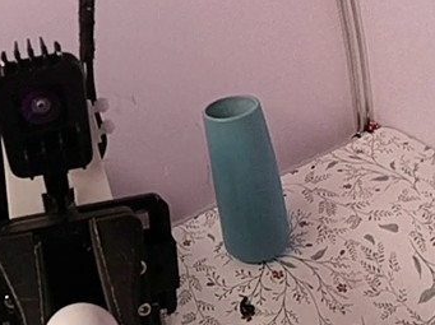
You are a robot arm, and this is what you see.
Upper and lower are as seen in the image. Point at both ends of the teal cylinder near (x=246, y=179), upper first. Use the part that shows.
(x=228, y=97) and (x=259, y=263)

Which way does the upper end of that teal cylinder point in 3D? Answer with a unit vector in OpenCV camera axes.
(-0.20, -0.88, -0.44)

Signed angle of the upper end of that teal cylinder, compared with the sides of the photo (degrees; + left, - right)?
10

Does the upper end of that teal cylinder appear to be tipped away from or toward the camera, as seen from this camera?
toward

